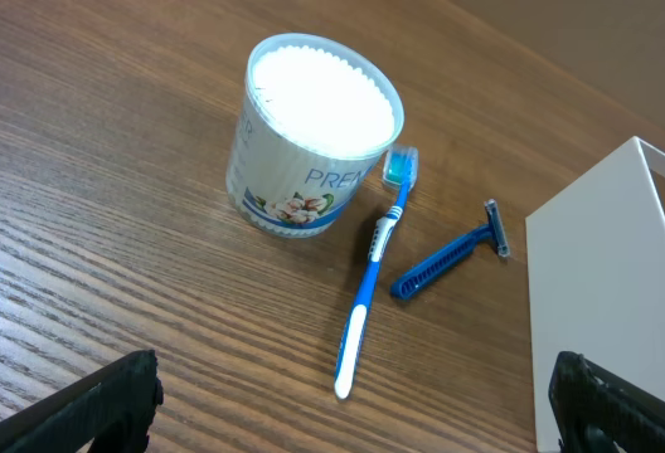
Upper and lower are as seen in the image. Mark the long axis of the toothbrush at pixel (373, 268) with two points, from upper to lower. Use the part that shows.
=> (411, 147) and (334, 396)
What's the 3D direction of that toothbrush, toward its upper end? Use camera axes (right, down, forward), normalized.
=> x=0.31, y=-0.73, z=0.61
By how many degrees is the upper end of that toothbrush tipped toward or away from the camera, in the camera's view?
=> 38° away from the camera
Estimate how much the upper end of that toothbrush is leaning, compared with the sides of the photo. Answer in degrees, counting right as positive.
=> 17
